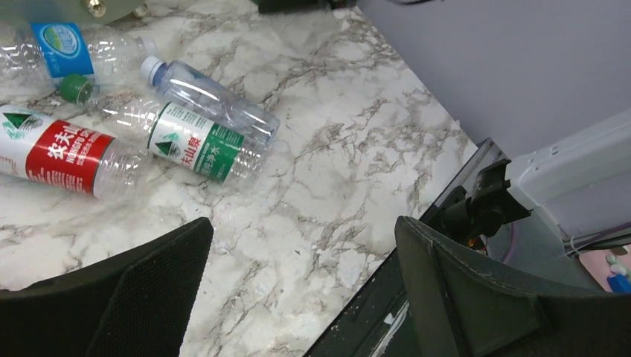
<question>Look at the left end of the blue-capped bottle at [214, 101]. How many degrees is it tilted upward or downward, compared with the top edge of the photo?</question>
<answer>Upward by 28 degrees.</answer>
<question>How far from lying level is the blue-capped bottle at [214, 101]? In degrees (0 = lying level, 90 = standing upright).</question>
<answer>1 degree.</answer>
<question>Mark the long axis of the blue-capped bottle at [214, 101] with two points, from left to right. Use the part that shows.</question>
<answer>[142, 63] and [275, 134]</answer>
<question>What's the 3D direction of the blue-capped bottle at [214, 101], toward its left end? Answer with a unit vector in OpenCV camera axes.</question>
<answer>(-0.86, -0.44, -0.25)</answer>
